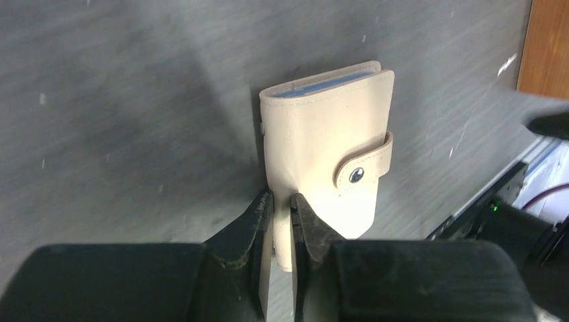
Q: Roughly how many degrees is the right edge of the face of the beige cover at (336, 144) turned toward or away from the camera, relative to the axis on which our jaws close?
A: 32° away from the camera
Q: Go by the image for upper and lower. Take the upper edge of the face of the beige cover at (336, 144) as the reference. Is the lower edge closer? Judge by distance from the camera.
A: no
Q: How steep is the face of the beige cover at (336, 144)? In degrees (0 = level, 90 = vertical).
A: 2°
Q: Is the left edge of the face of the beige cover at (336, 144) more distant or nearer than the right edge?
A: nearer
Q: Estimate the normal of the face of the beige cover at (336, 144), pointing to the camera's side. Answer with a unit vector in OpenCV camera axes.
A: x=0.53, y=0.38, z=-0.76
